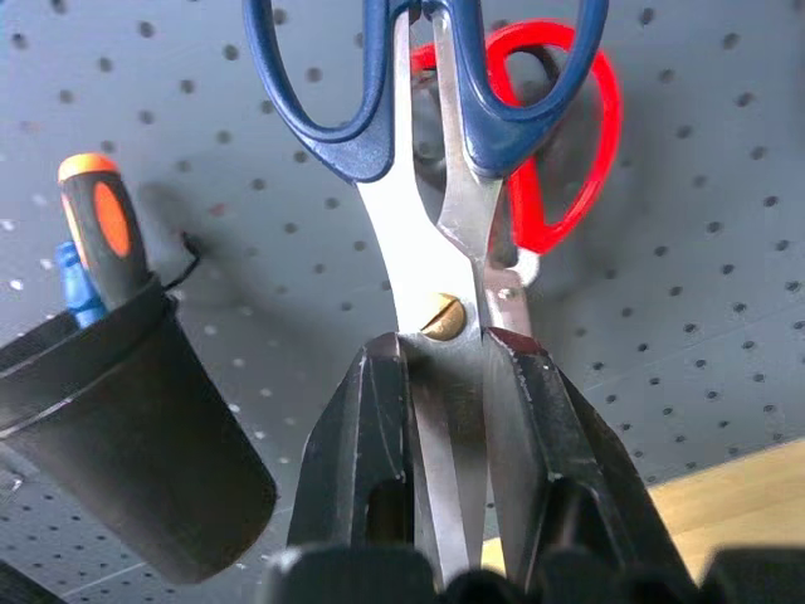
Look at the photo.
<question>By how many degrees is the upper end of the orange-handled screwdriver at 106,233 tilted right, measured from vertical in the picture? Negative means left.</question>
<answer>-16</answer>
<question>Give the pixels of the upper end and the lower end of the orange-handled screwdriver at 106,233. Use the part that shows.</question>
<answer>83,154 and 128,306</answer>
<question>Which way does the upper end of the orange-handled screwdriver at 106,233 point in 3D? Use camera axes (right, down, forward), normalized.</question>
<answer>(-0.21, -0.97, -0.14)</answer>
